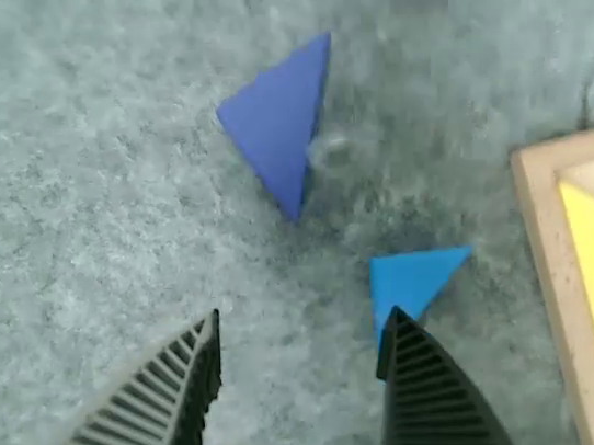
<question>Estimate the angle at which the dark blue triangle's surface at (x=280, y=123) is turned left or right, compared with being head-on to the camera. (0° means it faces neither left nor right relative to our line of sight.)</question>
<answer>3° left</answer>
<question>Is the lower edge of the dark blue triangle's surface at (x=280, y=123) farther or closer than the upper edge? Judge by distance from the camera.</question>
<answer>Closer</answer>
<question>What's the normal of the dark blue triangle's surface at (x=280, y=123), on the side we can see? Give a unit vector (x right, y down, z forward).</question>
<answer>x=-0.01, y=-0.09, z=-1.00</answer>
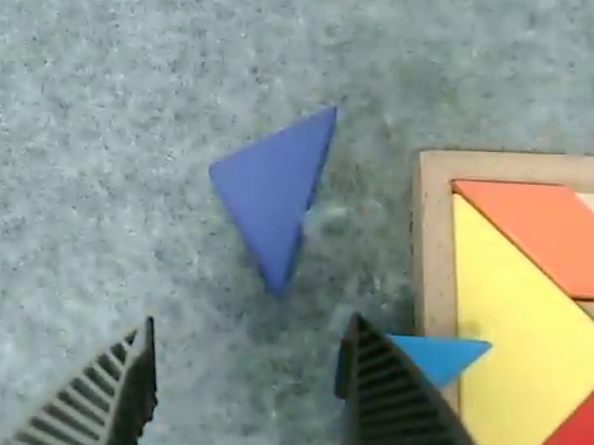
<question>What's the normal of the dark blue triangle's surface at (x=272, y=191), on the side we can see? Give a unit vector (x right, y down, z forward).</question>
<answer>x=0.06, y=-0.31, z=-0.95</answer>
